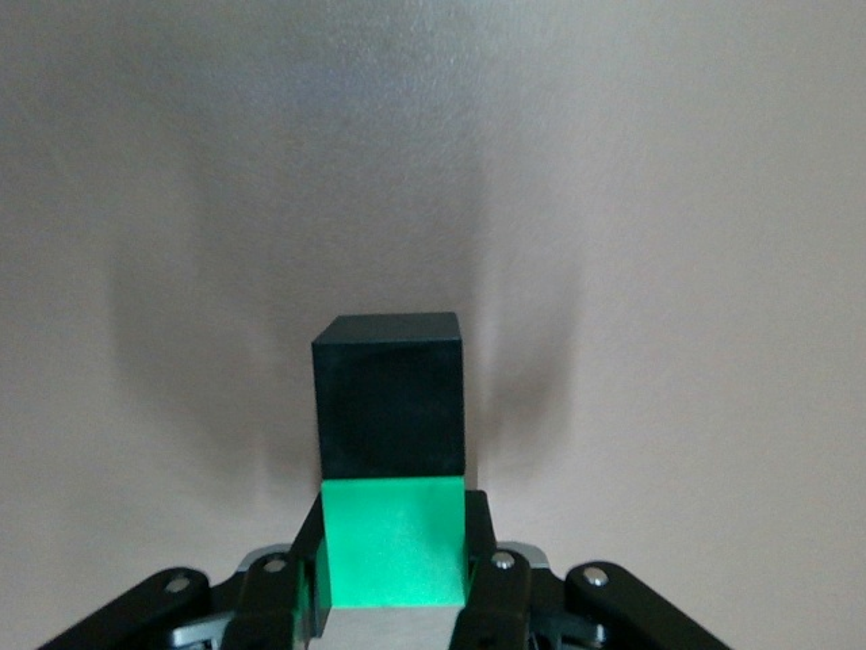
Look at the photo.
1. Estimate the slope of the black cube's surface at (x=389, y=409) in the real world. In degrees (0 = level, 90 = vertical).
2 degrees
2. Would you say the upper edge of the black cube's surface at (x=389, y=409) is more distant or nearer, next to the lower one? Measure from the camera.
nearer
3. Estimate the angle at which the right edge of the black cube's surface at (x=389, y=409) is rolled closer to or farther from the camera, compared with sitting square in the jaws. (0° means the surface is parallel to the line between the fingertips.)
1 degree farther
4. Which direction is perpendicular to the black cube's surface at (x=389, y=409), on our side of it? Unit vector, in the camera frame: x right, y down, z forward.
(0.03, 0.10, -0.99)
